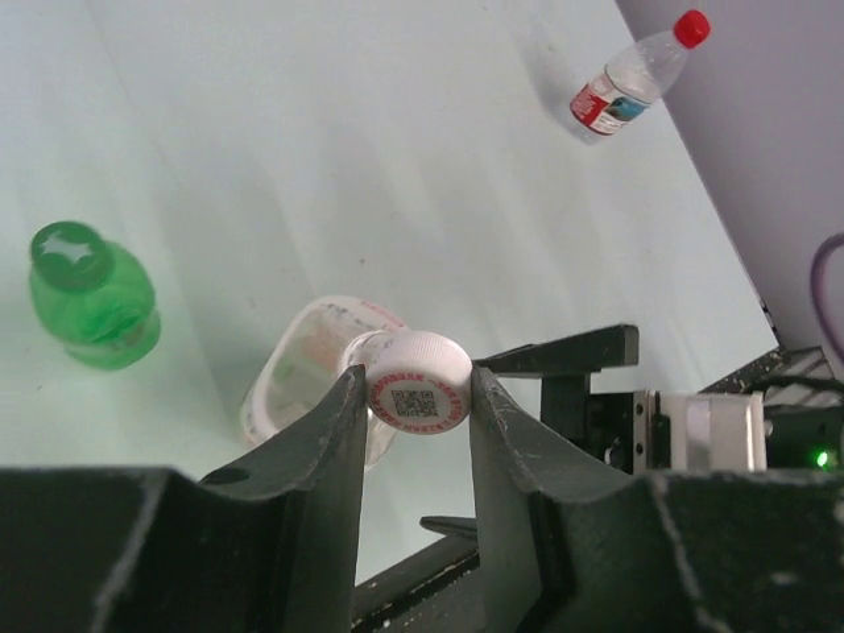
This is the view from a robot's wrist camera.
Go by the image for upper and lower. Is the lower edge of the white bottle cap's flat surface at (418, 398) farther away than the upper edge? Yes
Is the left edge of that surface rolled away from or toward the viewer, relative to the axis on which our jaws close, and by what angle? 9° away
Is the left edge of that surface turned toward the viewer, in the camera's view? No
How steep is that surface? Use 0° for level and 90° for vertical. 67°
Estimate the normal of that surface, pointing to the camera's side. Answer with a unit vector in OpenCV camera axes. [-0.15, 0.67, -0.72]
